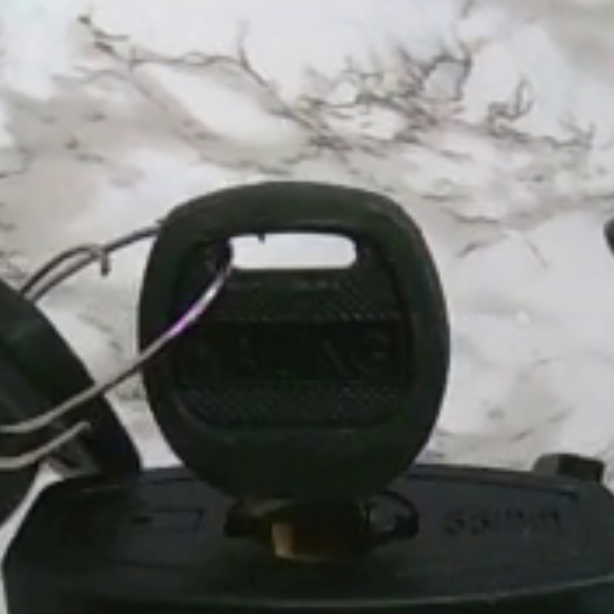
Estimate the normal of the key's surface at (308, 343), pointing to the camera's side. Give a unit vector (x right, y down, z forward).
[-0.11, 0.01, -0.99]
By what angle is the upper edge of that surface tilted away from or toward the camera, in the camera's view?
toward by 2°
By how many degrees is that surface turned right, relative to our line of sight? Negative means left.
-6
